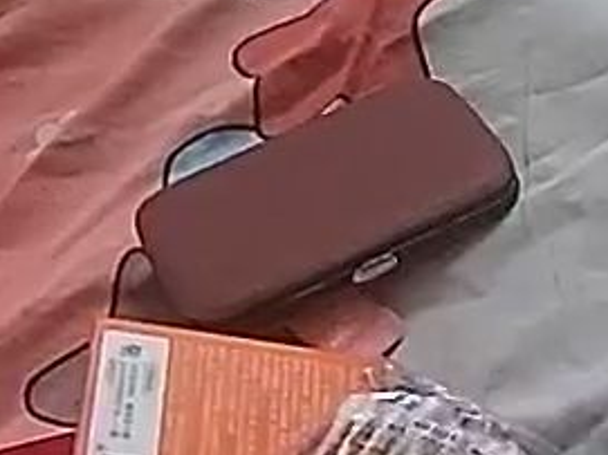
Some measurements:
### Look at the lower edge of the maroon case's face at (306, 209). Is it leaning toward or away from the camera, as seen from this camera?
Toward the camera

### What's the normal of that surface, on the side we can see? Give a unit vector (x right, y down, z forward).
[-0.18, -0.69, -0.70]

